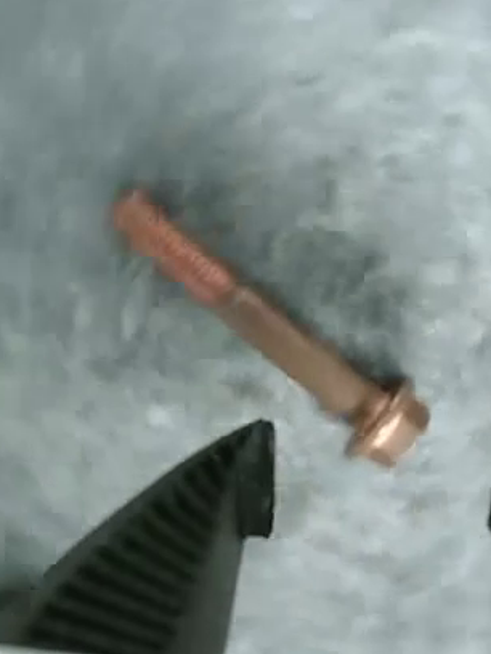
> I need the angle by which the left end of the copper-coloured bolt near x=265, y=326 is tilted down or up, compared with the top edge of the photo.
up by 39 deg
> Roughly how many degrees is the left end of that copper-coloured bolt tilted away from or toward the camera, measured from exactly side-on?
toward by 2 deg
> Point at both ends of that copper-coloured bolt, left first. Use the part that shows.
x=113, y=203 and x=412, y=445
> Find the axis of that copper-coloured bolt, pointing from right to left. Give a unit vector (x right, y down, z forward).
[-0.78, -0.63, -0.01]
